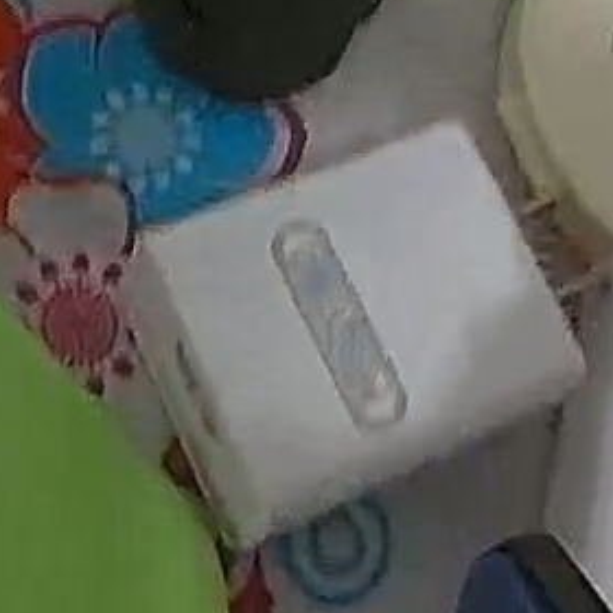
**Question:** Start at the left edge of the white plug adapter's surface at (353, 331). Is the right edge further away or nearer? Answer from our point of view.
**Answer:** further away

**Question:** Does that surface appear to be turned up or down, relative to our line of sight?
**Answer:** up

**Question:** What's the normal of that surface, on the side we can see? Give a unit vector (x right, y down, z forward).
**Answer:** x=0.21, y=-0.34, z=-0.92

